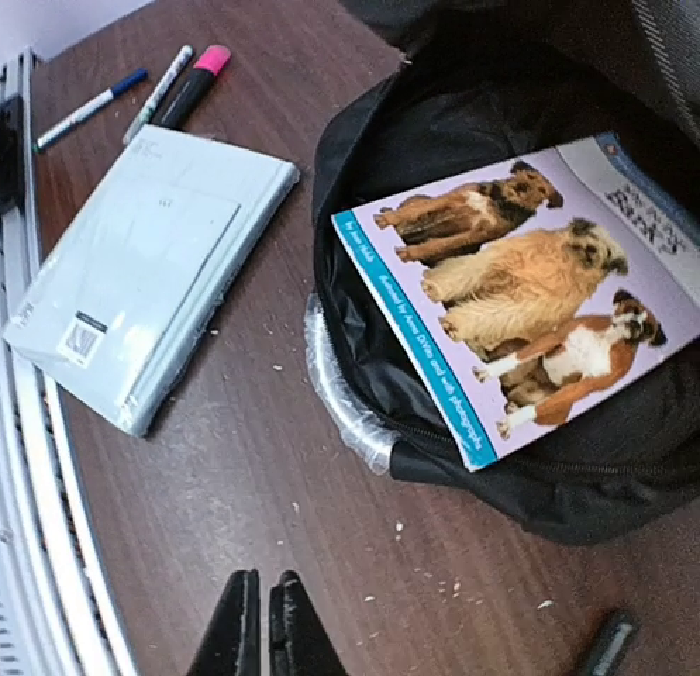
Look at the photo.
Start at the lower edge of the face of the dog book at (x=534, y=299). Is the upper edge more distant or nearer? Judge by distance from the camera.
More distant.
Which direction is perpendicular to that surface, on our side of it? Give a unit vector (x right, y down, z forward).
x=-0.01, y=-0.52, z=-0.85
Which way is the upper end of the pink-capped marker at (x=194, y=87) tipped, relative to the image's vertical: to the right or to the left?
Right.
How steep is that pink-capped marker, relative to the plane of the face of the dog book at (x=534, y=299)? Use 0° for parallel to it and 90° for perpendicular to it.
16°.
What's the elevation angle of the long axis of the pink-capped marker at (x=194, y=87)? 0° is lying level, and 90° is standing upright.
3°.
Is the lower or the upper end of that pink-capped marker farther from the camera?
Upper.
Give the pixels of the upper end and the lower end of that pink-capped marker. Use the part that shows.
(x=223, y=46) and (x=165, y=130)
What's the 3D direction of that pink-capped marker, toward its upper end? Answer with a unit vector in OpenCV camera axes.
x=0.40, y=-0.89, z=0.22
